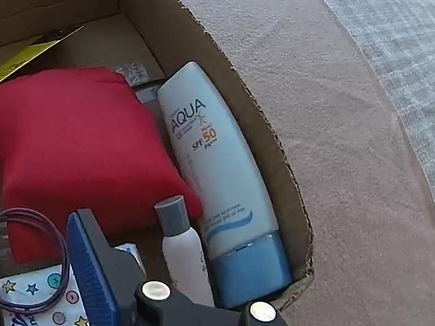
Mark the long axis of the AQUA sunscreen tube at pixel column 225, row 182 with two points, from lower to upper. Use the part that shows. column 260, row 299 and column 176, row 69
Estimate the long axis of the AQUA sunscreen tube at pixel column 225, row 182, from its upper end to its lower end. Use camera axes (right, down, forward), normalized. (0.38, 0.87, -0.30)
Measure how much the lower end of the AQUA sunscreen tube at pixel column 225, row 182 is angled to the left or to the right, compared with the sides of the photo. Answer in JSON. {"direction": "right", "degrees": 20}
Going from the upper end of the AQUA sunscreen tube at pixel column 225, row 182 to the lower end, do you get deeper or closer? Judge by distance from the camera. Closer
